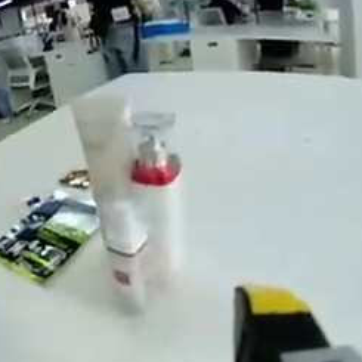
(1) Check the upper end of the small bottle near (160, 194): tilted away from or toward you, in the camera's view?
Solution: Toward
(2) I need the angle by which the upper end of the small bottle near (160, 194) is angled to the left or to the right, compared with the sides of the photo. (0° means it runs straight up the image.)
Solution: Left by 7 deg
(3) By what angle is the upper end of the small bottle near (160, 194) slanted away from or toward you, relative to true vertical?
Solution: Away by 7 deg
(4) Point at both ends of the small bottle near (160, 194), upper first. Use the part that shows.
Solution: (148, 112) and (168, 276)
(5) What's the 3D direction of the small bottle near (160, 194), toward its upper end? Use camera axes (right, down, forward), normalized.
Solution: [-0.10, -0.91, -0.41]
